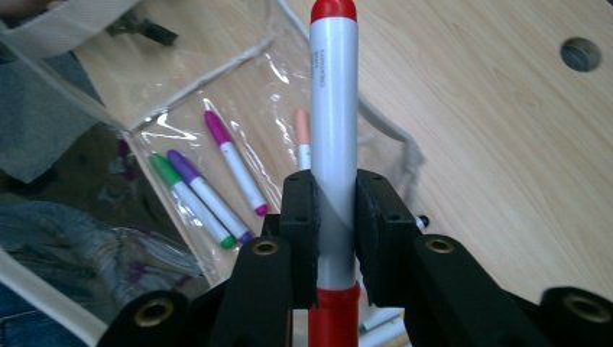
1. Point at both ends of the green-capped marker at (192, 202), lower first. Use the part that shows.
(231, 247) and (151, 154)
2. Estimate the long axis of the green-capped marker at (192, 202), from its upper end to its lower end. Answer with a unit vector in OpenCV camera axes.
(0.69, 0.69, -0.20)
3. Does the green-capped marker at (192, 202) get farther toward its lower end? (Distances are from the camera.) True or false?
False
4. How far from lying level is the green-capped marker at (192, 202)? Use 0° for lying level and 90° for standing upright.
2 deg
